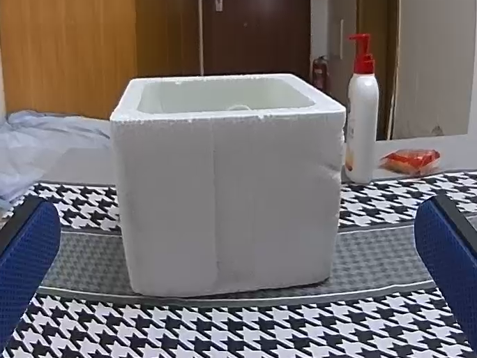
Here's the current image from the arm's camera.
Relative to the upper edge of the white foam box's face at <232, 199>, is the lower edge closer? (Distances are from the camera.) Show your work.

Normal (right, down, forward): (0.16, 0.39, -0.91)
Result: No.

